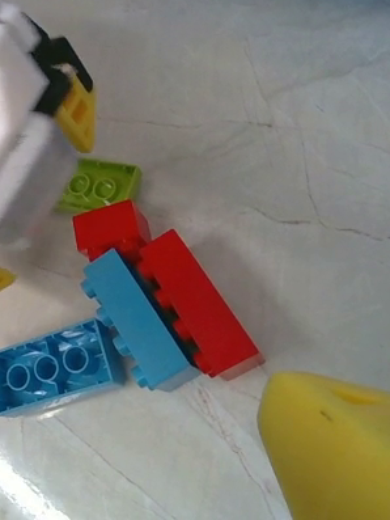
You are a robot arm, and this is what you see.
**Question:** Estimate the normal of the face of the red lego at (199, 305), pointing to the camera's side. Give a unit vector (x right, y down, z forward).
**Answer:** (-0.16, -0.27, -0.95)

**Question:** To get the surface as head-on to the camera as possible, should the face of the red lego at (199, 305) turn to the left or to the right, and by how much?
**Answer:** Turn it right by 9°.

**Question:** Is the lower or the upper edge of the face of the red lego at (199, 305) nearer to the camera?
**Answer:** Lower.

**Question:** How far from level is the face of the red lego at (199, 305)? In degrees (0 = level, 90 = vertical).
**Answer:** 1°.

